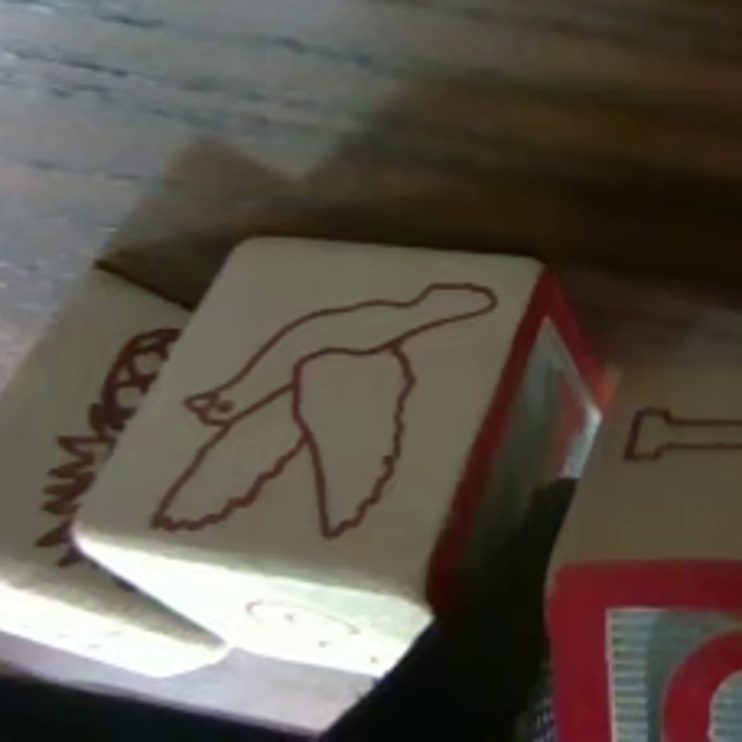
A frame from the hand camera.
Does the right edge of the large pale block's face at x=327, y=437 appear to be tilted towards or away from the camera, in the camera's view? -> Towards the camera.
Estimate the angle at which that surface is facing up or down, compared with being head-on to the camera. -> 25° up.
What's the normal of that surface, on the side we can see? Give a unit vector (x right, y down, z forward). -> (-0.42, -0.42, -0.81)
